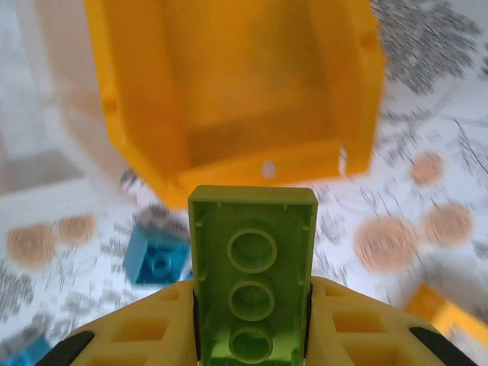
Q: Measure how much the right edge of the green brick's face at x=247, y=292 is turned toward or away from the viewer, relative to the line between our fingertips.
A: toward by 4 degrees
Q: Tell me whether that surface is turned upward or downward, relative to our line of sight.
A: down
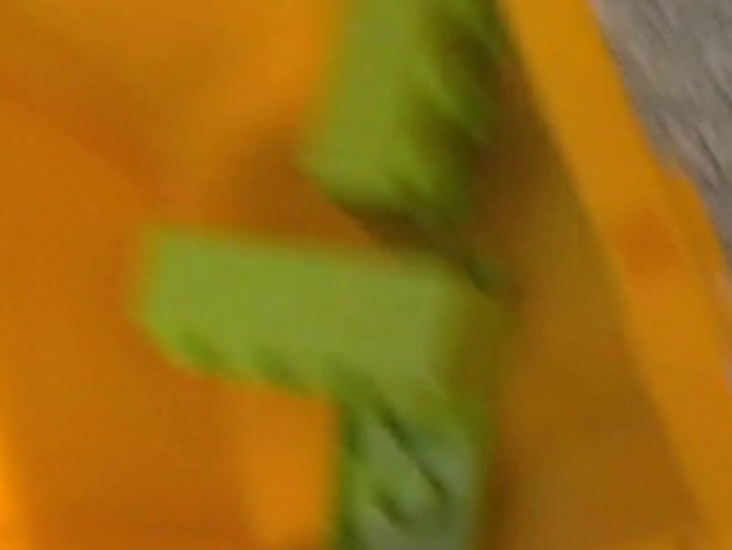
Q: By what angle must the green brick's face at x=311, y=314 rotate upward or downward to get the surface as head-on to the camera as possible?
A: turn it down by 13 degrees
